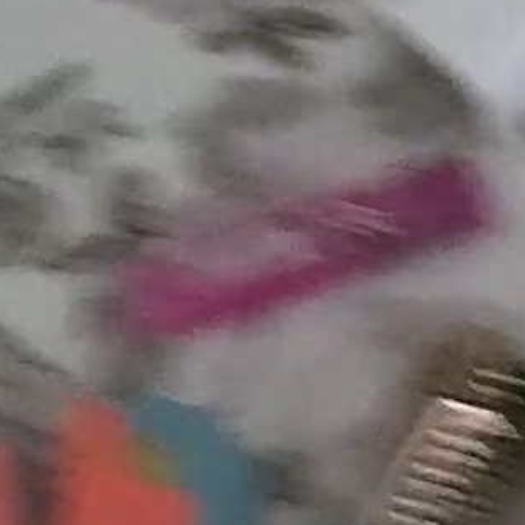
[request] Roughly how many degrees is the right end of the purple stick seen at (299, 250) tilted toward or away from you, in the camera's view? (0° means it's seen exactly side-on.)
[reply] Toward by 6 deg
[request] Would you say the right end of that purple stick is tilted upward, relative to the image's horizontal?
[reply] Yep
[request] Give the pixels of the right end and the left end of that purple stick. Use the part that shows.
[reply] (484, 187) and (115, 317)
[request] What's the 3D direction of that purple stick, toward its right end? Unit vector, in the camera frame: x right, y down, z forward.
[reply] [0.94, -0.33, -0.13]
